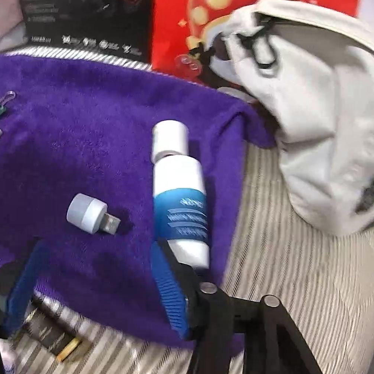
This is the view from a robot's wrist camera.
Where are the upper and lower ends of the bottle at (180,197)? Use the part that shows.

(163,121) and (191,274)

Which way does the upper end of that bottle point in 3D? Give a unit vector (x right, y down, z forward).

[-0.18, -0.83, 0.53]

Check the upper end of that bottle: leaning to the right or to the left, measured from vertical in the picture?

Left.

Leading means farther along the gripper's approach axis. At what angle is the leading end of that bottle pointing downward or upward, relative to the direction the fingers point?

40 degrees up.

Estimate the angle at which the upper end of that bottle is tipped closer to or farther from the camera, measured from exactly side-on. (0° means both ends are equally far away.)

34 degrees farther.

